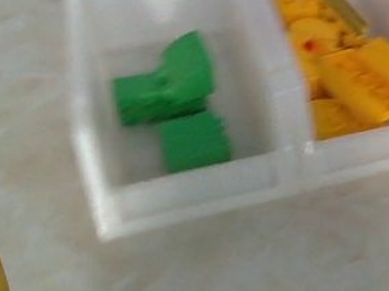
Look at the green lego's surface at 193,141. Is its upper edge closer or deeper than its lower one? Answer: Deeper
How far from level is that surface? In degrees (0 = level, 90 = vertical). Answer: 3 deg
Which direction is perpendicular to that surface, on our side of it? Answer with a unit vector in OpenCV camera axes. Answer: (-0.07, -0.49, -0.87)
